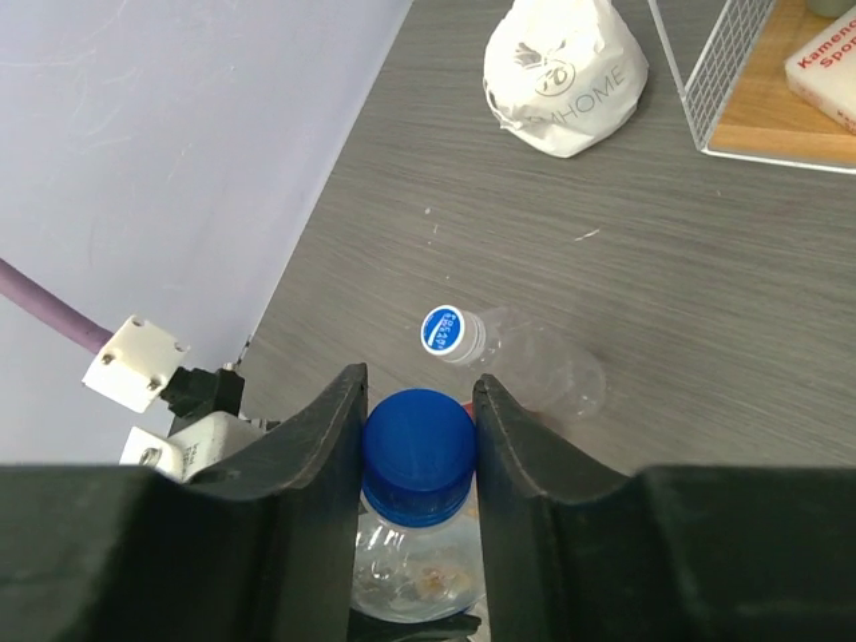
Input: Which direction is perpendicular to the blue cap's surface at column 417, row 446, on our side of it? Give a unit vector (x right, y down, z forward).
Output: [0.06, -0.57, -0.82]
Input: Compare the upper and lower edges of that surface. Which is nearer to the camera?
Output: Lower
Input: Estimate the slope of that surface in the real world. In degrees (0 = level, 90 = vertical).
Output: 42 degrees
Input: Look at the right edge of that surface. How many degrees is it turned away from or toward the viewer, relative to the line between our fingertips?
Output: 3 degrees away
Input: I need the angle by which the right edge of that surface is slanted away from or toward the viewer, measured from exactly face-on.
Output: 3 degrees away
